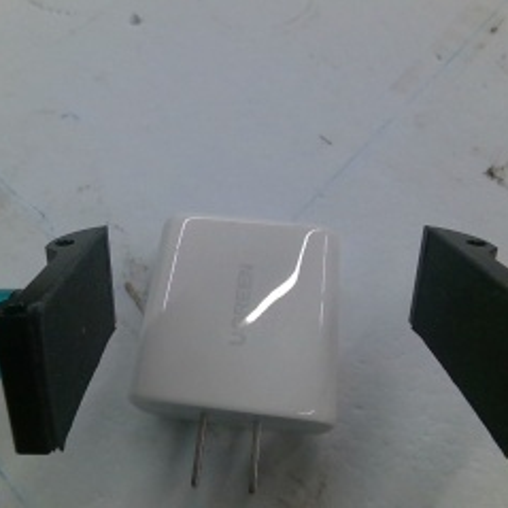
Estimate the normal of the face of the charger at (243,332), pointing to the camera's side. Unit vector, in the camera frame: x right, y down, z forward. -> (0.04, -0.45, -0.89)
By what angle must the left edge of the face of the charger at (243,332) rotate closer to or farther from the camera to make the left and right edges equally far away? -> turn it 1° farther from the camera
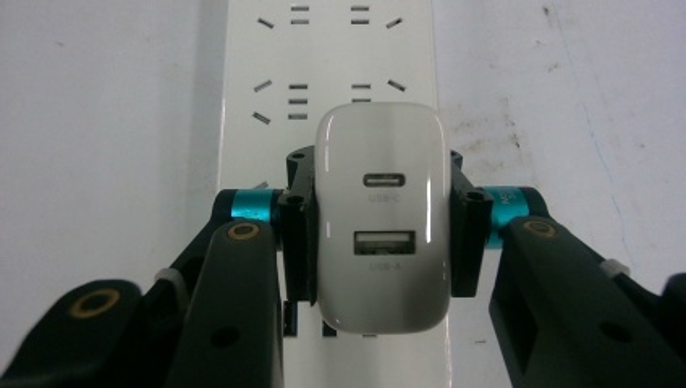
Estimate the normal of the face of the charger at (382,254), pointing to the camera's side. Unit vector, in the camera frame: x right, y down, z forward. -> (-0.06, -0.02, -1.00)
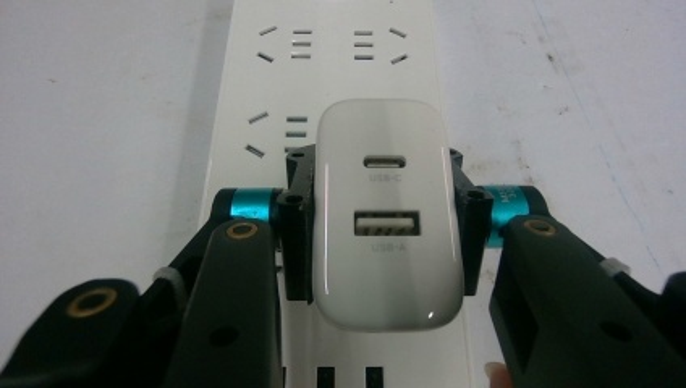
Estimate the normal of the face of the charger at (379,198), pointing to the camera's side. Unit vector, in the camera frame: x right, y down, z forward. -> (-0.04, -0.27, -0.96)
